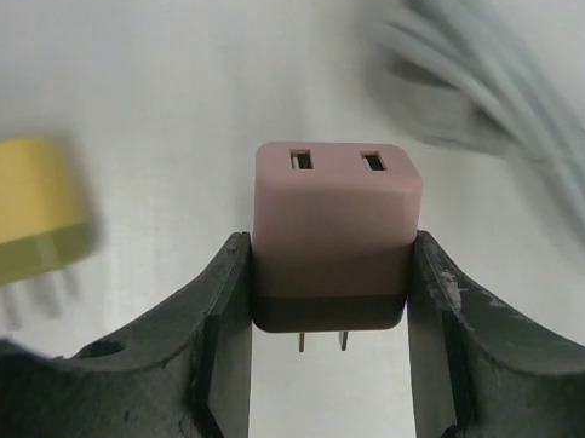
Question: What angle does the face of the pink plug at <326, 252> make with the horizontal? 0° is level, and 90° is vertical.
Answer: 21 deg

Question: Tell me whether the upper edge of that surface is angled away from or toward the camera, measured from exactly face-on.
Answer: Toward

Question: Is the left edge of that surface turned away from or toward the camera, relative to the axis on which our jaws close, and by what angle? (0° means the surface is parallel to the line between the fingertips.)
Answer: Toward by 6 deg

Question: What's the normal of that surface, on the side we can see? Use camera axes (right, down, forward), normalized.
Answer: [0.02, 0.42, -0.91]

